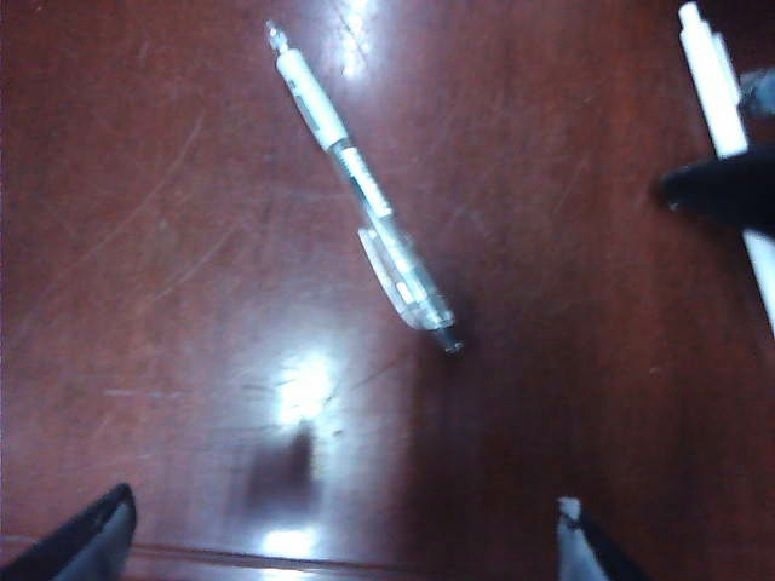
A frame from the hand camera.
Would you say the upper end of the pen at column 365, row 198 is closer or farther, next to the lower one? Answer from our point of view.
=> Farther.
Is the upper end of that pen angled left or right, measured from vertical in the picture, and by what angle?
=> 27 degrees left.
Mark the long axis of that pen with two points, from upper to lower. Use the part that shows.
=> column 272, row 18 and column 447, row 356
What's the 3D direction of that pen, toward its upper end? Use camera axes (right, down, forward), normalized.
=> (-0.45, -0.88, 0.13)
